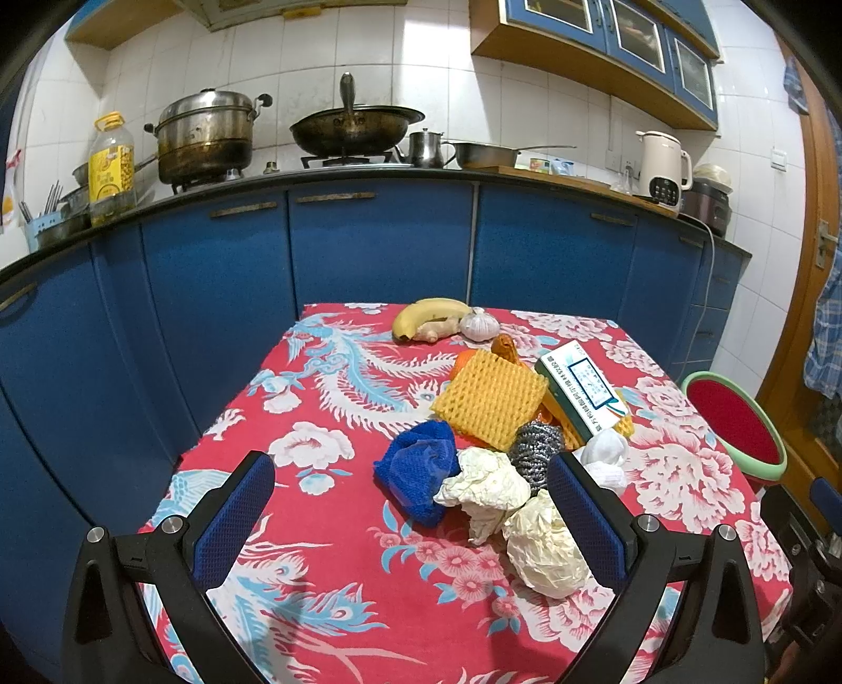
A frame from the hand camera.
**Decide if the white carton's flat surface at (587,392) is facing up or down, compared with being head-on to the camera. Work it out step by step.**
Normal (right, down, forward): (0.04, -0.58, -0.82)
Result: up

